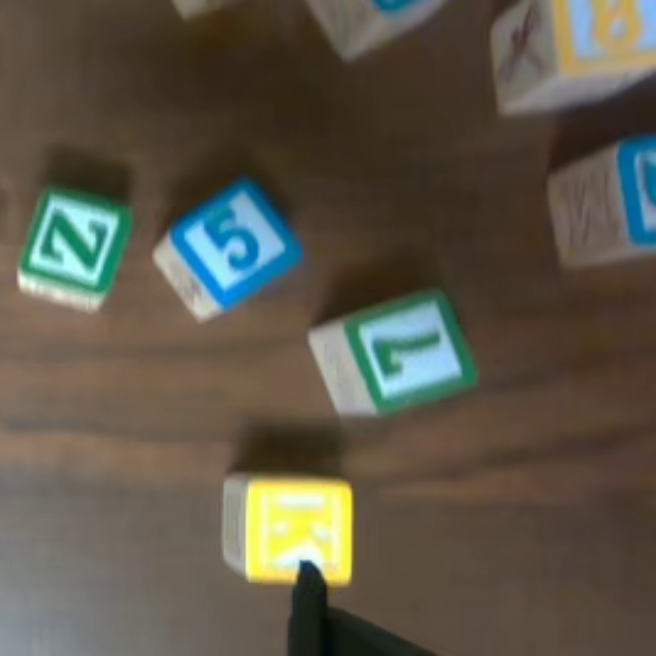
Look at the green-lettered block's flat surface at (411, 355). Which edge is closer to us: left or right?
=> the left edge
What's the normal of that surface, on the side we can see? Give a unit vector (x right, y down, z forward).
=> (0.31, -0.11, -0.94)
